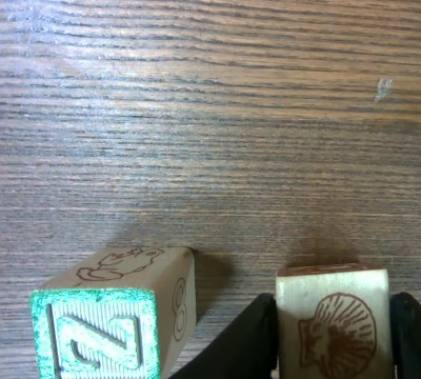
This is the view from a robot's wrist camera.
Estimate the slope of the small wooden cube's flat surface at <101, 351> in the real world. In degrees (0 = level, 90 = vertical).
2°

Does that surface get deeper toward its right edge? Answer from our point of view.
No

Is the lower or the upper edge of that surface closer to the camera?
The upper edge

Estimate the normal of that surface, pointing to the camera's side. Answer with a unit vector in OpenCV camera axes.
x=-0.27, y=0.13, z=-0.95

